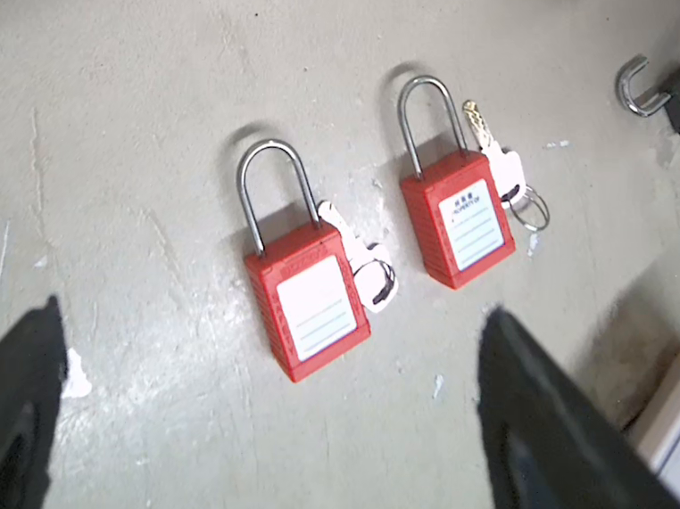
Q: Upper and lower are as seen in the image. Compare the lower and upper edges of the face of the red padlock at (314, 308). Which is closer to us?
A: the upper edge
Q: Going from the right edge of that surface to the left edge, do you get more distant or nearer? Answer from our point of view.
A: nearer
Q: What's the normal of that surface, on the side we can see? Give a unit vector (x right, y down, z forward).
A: [0.44, 0.26, -0.86]
